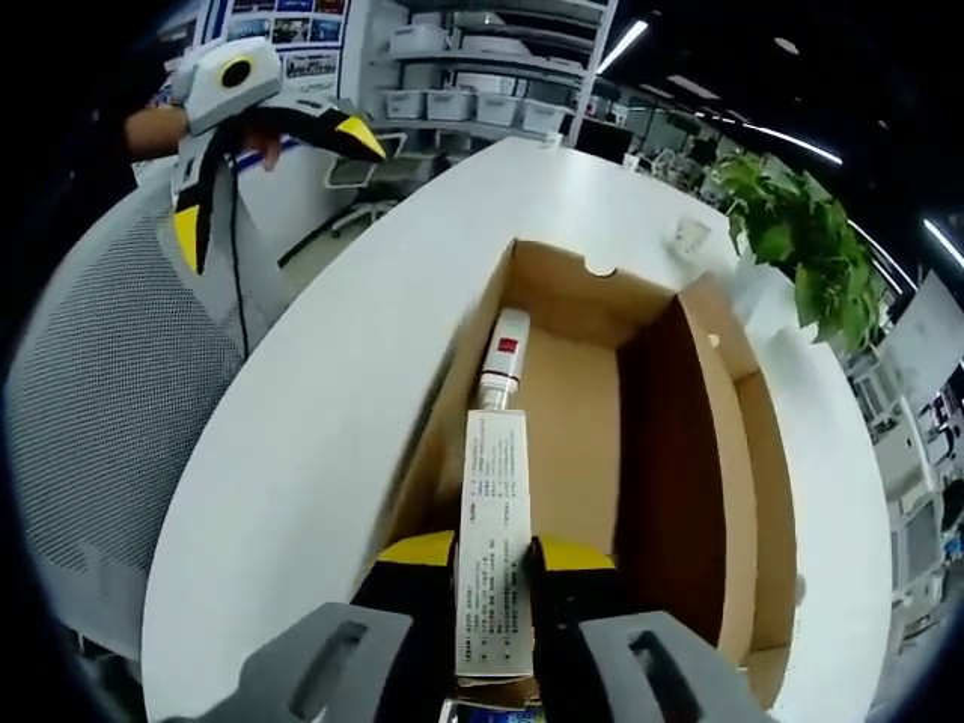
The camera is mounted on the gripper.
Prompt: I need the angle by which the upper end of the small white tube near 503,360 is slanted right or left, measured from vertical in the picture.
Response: 15 degrees right

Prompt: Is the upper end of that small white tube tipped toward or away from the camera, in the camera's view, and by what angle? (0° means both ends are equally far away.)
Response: 40 degrees away

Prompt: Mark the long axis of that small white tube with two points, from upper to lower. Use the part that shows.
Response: 517,310 and 490,410

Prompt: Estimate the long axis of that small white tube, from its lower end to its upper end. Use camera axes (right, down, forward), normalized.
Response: [0.24, -0.75, 0.61]

